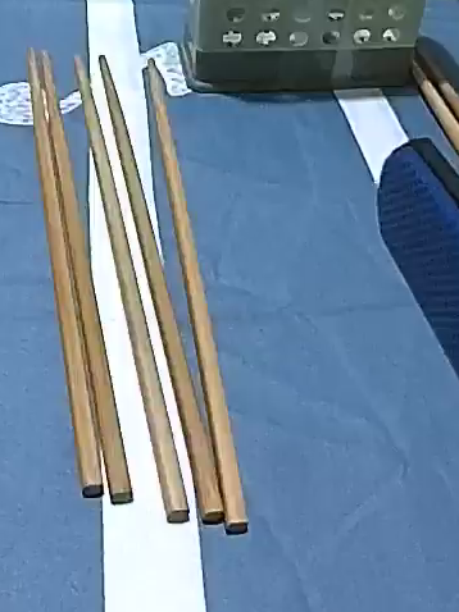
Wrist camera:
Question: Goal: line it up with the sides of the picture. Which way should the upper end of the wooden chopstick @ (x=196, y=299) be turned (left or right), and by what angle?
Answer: Turn it right by 11°.

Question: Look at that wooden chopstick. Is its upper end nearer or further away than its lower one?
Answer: Further away.

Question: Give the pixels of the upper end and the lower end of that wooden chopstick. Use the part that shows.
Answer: (x=149, y=62) and (x=238, y=532)

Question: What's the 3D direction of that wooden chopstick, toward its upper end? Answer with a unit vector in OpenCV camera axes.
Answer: [-0.18, -0.76, 0.62]

